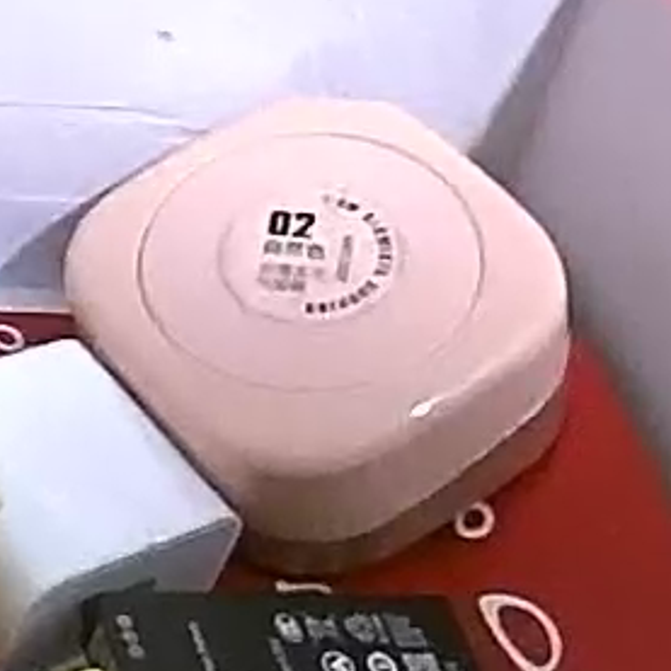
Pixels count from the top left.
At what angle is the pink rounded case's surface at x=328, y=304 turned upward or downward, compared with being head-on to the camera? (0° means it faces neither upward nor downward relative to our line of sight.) 37 degrees up
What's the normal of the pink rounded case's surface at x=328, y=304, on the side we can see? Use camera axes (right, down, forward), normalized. x=-0.06, y=-0.59, z=-0.81
